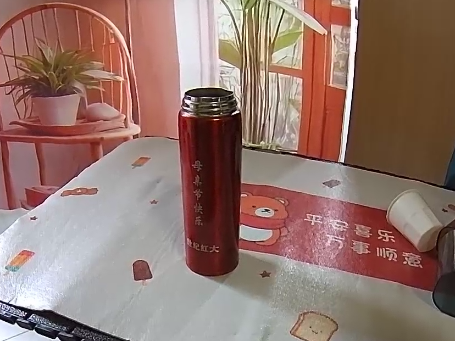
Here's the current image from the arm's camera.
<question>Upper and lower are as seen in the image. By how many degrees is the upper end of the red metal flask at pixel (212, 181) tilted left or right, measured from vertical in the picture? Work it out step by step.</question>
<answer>Ends: upper (209, 88); lower (214, 275)
Result: left by 2°</answer>
